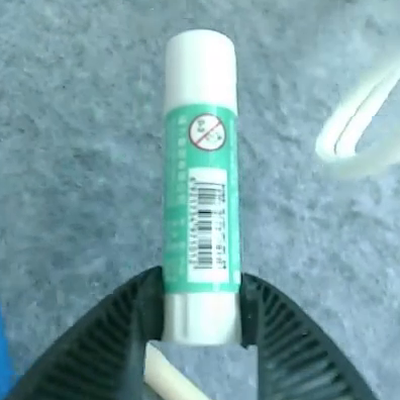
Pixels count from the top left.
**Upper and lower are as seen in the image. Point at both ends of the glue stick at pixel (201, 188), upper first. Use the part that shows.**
(196, 30) and (206, 344)

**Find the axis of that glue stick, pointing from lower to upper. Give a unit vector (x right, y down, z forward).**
(-0.03, -0.99, 0.14)

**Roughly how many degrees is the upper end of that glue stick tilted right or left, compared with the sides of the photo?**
Left by 2 deg

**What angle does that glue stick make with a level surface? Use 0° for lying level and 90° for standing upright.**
5 deg

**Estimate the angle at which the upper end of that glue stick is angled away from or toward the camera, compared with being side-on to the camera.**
Away by 10 deg

